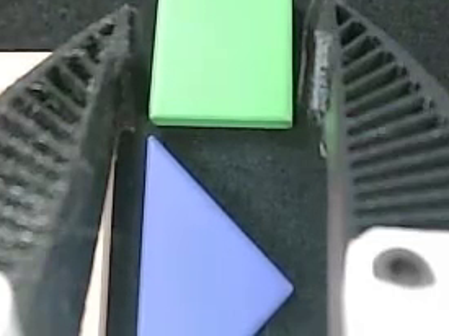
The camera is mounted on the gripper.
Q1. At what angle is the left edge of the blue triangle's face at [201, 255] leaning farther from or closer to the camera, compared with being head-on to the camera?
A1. 6° farther from the camera

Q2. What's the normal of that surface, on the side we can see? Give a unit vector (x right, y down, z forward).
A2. [-0.08, -0.12, -0.99]

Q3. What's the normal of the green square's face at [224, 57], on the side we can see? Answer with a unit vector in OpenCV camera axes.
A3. [-0.02, -0.10, -0.99]

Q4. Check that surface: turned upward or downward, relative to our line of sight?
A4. Upward

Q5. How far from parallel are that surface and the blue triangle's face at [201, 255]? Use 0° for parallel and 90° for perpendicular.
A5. 4°

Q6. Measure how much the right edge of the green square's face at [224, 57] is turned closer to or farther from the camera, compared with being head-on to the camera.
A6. 1° closer to the camera

